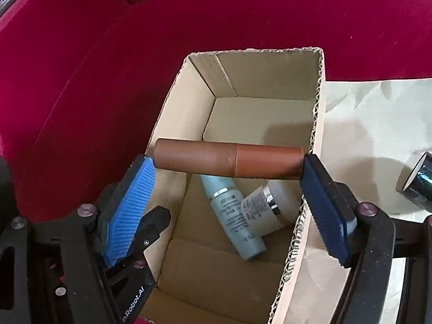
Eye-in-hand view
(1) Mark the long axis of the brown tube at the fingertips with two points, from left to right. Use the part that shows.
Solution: (147,151) and (307,165)
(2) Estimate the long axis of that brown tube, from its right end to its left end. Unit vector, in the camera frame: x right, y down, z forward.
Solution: x=-0.98, y=-0.09, z=0.17
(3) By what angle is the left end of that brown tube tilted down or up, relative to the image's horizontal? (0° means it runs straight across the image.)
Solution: 5° up
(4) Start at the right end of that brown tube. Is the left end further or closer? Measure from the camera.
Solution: Further
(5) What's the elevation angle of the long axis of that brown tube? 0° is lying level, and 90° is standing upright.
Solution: 14°
